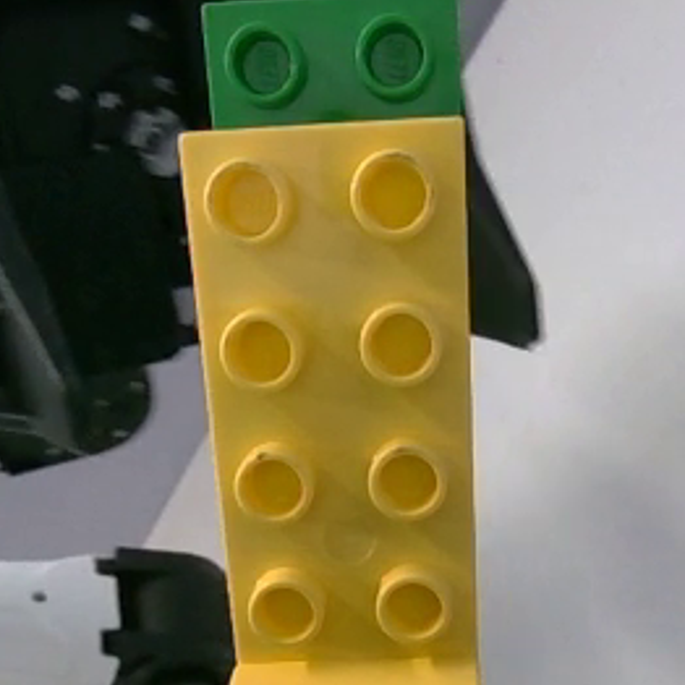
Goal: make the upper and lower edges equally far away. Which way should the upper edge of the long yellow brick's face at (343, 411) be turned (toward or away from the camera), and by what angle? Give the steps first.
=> Normal (right, down, forward): x=-0.08, y=0.06, z=-0.99
Result: Turn it away from the camera by 7 deg
